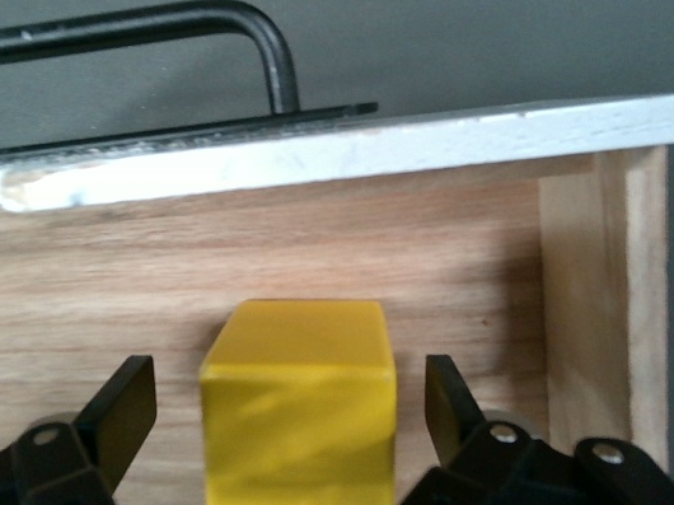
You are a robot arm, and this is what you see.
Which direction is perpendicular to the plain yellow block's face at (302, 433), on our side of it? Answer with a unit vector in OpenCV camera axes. (0.02, 0.23, -0.97)
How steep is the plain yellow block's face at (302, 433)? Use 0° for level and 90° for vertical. 5 degrees.
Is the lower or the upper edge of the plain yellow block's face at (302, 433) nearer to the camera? The upper edge.
